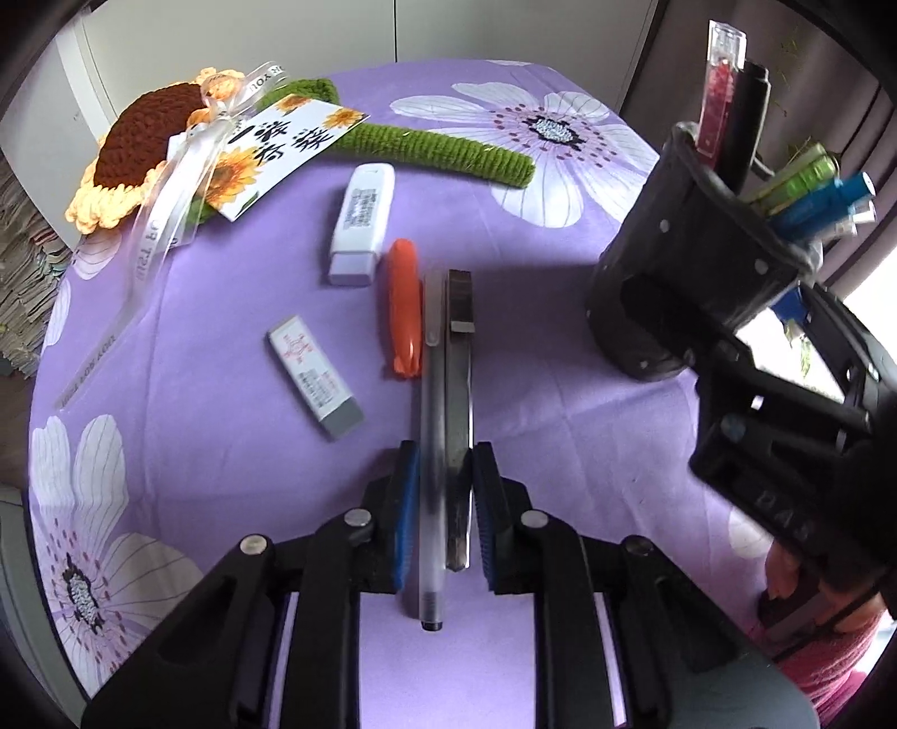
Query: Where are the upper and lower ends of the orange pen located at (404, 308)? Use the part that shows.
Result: (400, 238) and (408, 378)
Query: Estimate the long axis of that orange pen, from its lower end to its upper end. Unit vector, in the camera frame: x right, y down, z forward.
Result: [-0.10, -0.95, 0.31]
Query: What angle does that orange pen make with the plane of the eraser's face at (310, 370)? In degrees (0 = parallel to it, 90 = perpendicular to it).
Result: 6 degrees.
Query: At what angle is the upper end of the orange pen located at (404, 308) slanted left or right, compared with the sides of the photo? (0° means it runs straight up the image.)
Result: Left by 3 degrees.
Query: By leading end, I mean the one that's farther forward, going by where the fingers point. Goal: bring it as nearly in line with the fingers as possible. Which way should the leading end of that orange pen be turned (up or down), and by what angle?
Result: Turn it down by 57 degrees.
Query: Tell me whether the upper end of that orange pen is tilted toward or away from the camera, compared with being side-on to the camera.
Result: Away.
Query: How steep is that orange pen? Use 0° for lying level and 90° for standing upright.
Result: 5 degrees.
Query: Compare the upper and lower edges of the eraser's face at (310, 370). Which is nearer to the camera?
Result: Lower.
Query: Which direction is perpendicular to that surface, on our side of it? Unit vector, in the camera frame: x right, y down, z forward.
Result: [0.05, -0.41, -0.91]
